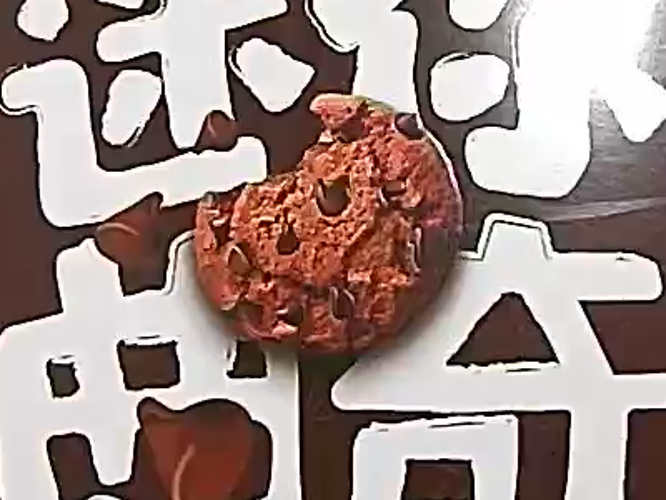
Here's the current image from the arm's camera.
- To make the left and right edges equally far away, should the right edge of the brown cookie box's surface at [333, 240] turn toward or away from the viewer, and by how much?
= turn it 9° away from the viewer
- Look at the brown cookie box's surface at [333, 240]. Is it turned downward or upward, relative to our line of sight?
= up
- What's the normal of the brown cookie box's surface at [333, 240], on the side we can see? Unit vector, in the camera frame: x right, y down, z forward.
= (-0.15, -0.22, -0.96)
